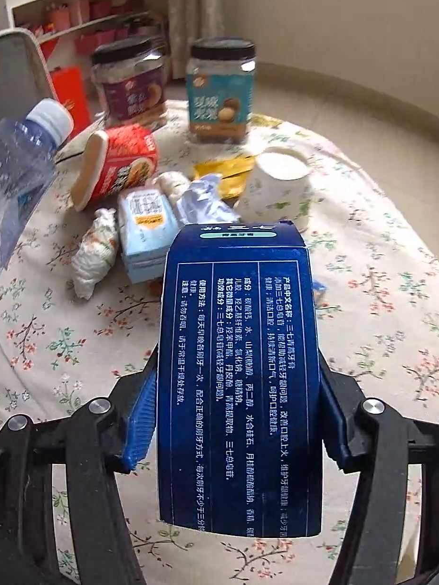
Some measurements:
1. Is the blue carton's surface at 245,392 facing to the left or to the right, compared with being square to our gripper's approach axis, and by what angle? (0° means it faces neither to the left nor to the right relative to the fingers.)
4 degrees to the left.
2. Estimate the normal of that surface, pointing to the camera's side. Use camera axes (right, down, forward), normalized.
(-0.11, -0.35, -0.93)
